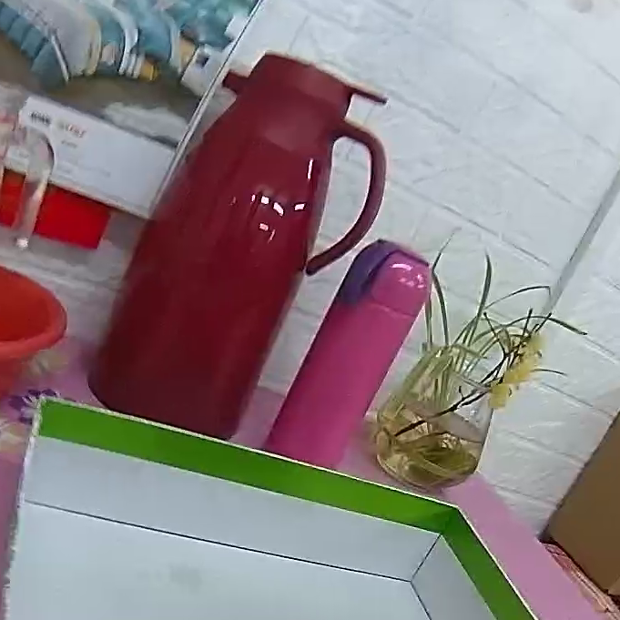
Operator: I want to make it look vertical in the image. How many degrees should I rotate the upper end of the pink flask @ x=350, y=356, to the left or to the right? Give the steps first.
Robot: Ends: upper x=403, y=248; lower x=298, y=465
Result: Turn it to the left by 26 degrees.
